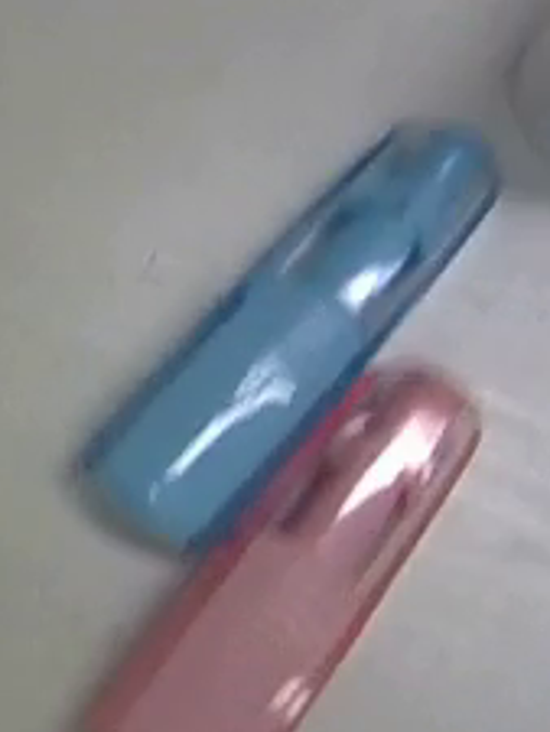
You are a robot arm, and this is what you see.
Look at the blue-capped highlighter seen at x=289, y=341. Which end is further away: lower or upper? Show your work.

Ends: upper x=471, y=129; lower x=130, y=527
Axis, lower to upper (right, down, forward): x=0.57, y=-0.76, z=0.32
Result: the upper end

